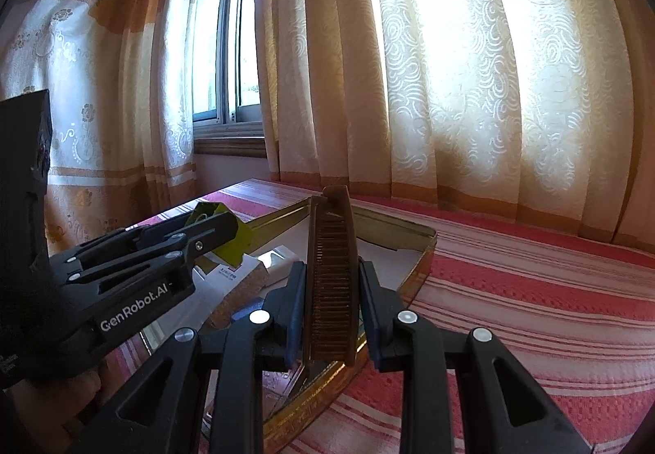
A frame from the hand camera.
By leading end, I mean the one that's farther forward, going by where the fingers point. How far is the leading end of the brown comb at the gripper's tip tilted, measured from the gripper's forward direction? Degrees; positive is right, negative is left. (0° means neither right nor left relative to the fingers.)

-1

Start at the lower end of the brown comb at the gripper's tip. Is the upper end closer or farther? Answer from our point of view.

farther

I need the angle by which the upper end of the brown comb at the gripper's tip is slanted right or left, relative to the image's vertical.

1 degree left

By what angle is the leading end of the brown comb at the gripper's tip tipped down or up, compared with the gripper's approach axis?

36 degrees up

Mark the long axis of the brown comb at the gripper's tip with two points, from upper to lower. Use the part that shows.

<330, 185> and <332, 365>

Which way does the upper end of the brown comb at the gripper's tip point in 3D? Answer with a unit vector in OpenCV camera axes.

(0.00, -0.83, 0.56)

